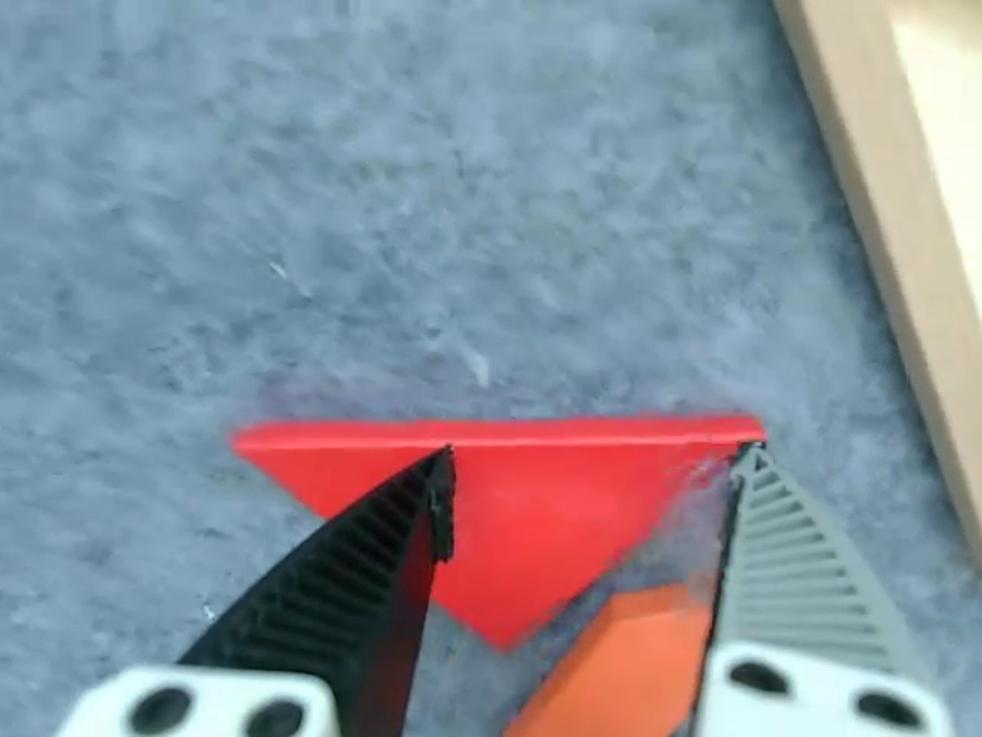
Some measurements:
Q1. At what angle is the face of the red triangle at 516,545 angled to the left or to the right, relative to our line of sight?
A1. 3 degrees right

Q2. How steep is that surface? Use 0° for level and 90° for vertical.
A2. 7 degrees

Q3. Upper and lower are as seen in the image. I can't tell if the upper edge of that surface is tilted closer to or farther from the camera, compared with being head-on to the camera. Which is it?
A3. Closer

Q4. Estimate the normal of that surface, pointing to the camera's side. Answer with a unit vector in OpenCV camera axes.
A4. x=0.01, y=0.45, z=-0.89

